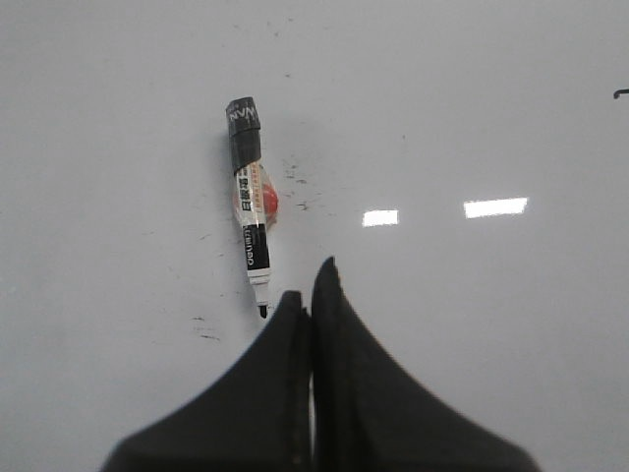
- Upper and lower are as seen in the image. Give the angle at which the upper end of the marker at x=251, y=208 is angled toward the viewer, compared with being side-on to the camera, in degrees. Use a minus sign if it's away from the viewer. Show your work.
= Ends: upper x=239, y=98; lower x=263, y=317
Axis, lower to upper (right, down, forward): [-0.10, -0.99, -0.09]
Result: 1
